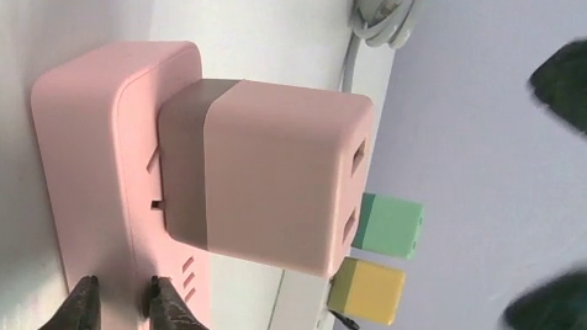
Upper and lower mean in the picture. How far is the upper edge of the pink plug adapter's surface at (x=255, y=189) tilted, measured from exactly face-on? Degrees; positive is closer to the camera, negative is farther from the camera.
26
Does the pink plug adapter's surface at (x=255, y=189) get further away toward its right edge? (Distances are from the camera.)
No
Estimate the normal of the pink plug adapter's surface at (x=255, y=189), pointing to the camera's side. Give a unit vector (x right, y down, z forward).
[-0.23, 0.38, -0.90]
